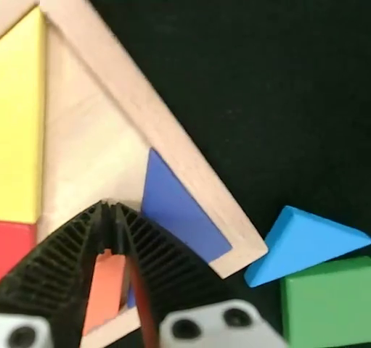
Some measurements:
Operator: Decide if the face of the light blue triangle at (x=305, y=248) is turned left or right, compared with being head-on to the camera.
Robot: right
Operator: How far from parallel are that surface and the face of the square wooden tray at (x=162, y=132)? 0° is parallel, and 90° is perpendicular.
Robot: 2°
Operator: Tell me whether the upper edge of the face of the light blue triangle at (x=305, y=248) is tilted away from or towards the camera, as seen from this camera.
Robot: towards
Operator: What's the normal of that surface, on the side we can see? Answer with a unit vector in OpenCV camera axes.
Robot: x=0.13, y=0.41, z=-0.90
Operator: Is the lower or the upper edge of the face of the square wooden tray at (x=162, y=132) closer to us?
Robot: upper
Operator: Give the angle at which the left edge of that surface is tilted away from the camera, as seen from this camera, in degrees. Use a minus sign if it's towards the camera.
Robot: -4
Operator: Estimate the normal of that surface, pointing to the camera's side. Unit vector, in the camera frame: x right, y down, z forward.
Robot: x=0.13, y=0.38, z=-0.91
